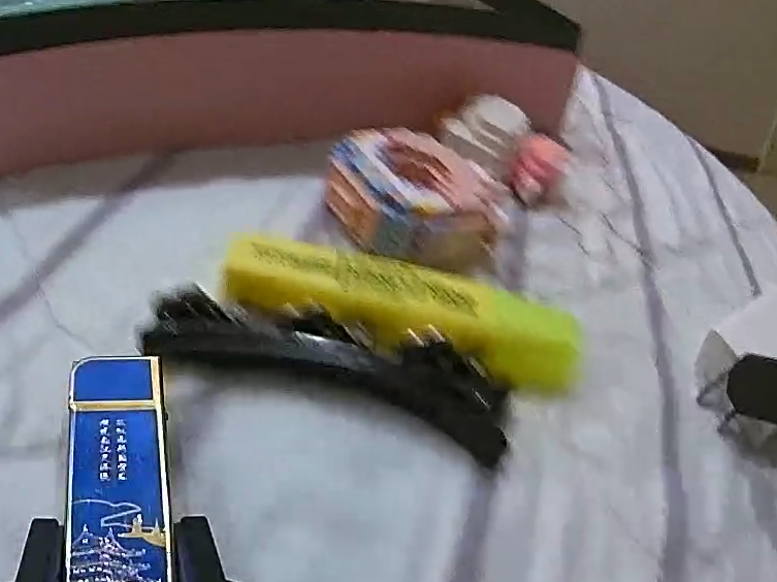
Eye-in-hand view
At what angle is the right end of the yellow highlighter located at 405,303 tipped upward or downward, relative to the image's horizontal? Downward by 15°
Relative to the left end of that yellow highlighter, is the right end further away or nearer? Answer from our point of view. Further away
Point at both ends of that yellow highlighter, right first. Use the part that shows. 580,356 and 225,258
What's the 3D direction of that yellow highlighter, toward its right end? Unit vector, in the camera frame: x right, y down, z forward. (0.96, 0.24, 0.14)
